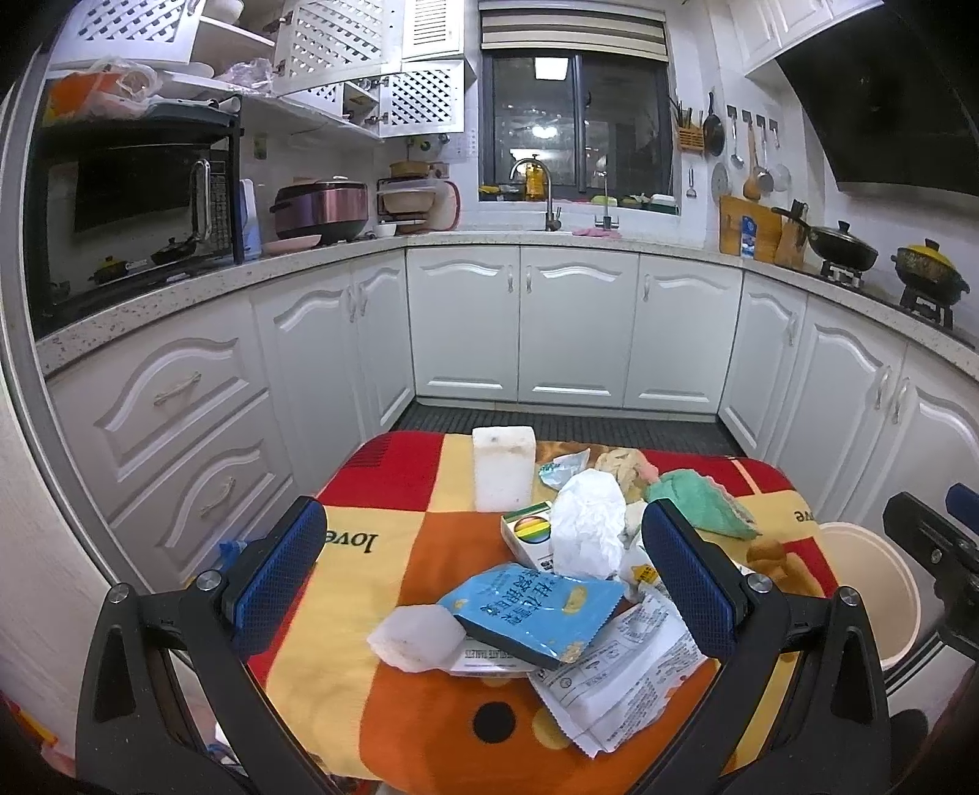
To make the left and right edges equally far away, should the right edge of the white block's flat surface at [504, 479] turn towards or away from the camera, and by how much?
turn it towards the camera by 4 deg
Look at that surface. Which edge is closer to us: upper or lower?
the upper edge
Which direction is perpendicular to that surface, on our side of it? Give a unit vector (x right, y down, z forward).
x=0.02, y=0.48, z=-0.87
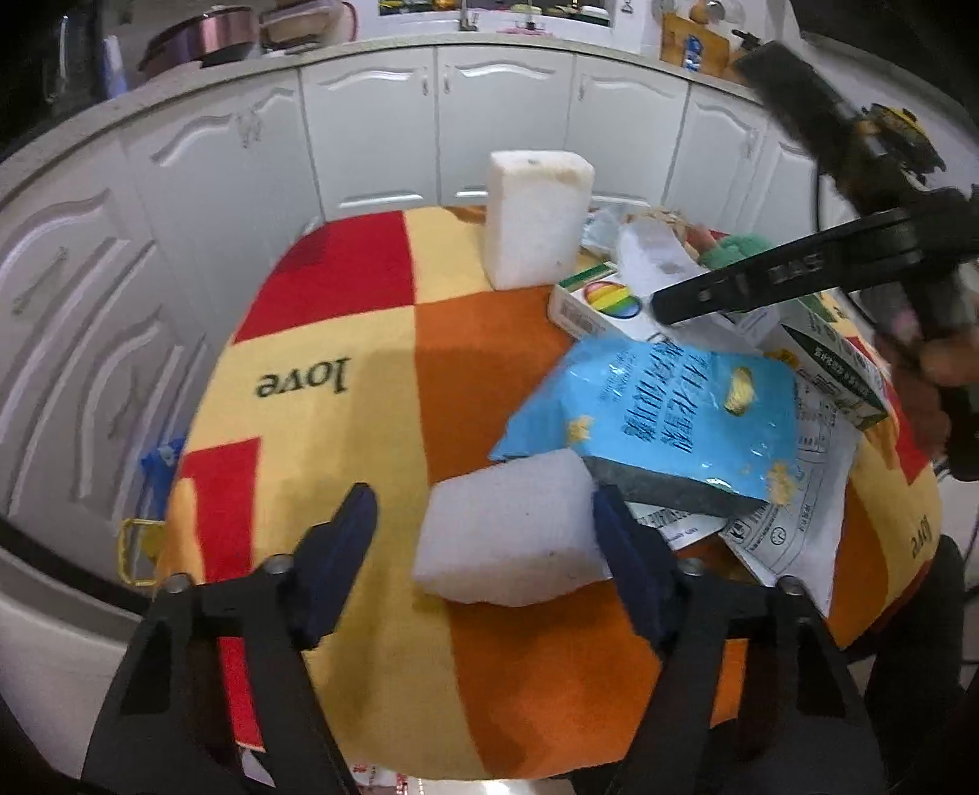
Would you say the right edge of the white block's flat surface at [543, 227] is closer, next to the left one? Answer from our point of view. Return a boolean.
false
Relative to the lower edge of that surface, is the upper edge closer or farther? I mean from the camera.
closer
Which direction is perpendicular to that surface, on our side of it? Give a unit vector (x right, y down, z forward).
x=0.26, y=0.80, z=-0.53
